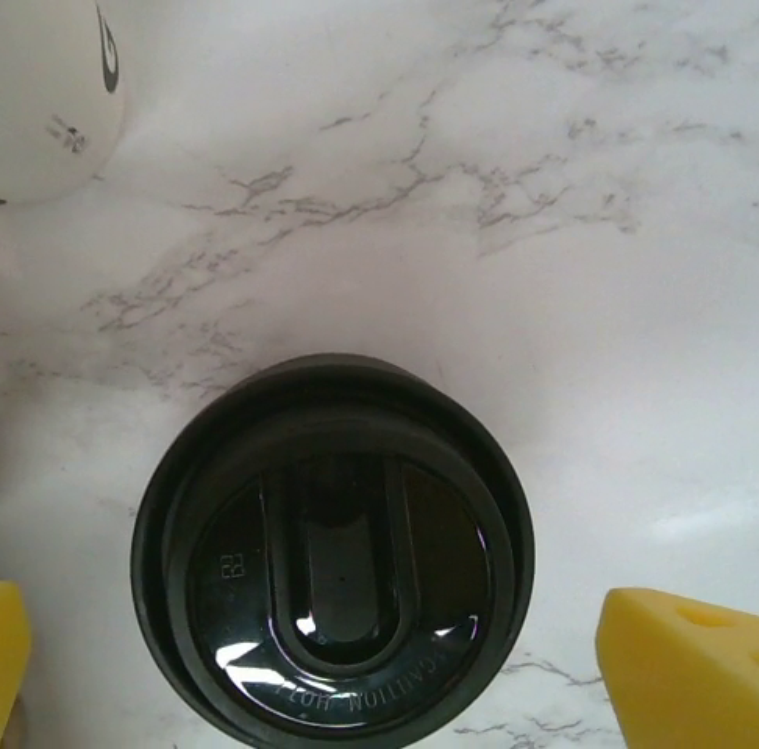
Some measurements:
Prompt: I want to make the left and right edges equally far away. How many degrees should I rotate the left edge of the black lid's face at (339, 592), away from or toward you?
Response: turn it 5 degrees away from me

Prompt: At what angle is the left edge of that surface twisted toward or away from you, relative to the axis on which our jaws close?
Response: 2 degrees toward

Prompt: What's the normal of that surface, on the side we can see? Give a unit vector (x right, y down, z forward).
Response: [0.14, 0.06, -0.99]

